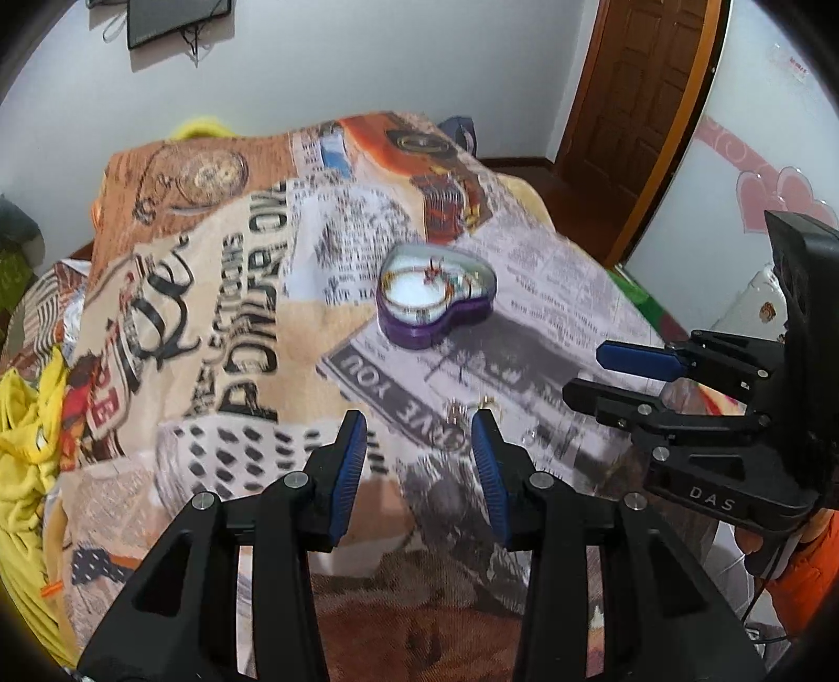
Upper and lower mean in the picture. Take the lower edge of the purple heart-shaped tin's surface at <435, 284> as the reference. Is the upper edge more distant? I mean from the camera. yes
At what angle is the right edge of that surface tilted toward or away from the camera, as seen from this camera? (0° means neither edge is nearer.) away by 5°
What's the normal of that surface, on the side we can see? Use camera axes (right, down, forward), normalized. x=0.02, y=-0.64, z=-0.77
